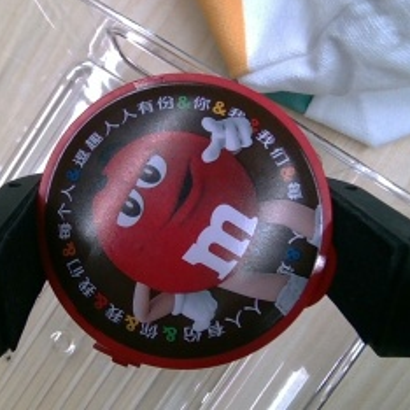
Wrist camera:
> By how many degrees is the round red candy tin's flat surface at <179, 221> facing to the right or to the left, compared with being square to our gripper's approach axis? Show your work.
Normal (right, down, forward): [0.04, 0.02, -1.00]
Fingers: [-0.13, -0.31, 0.94]
Result: 5 degrees left
